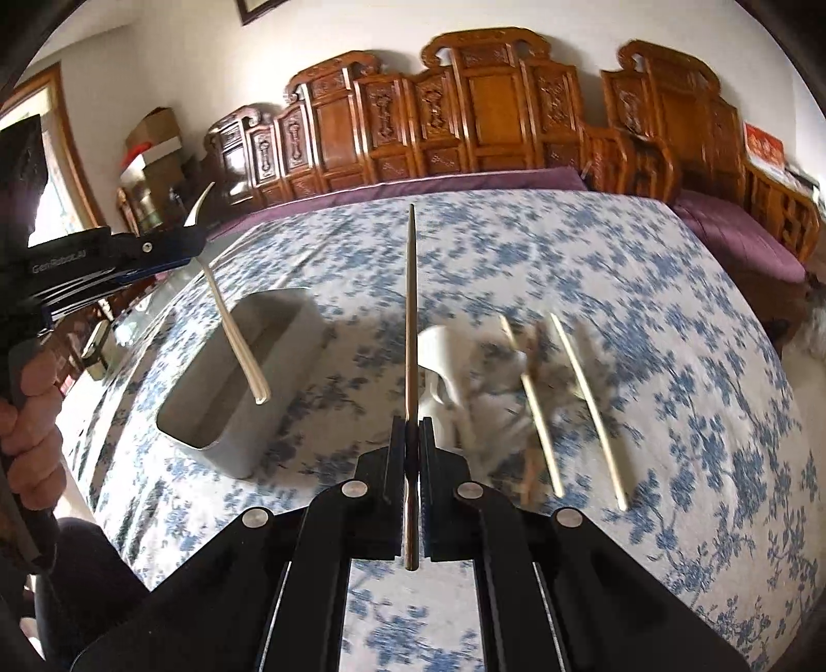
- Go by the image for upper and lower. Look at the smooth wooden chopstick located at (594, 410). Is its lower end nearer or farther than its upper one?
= Nearer.
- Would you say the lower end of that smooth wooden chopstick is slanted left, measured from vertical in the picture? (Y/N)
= N
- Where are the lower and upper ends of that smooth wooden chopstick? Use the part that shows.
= (624, 511) and (552, 313)
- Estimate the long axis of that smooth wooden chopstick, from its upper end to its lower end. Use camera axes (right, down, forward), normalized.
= x=0.01, y=0.69, z=-0.72
